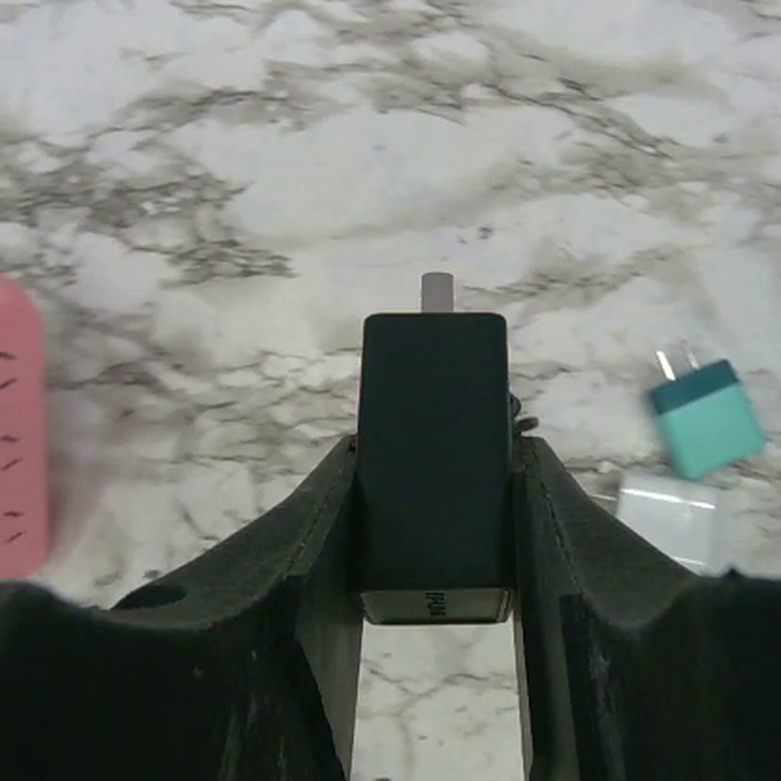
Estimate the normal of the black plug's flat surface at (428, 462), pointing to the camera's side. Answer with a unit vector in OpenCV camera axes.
[-0.12, -0.39, -0.91]
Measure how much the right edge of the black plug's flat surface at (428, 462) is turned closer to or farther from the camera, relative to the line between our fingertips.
1° farther.
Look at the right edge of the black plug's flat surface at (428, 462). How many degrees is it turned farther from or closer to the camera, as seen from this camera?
5° closer.
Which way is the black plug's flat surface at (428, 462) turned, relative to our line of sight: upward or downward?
Up.
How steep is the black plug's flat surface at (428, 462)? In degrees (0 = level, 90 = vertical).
18°.
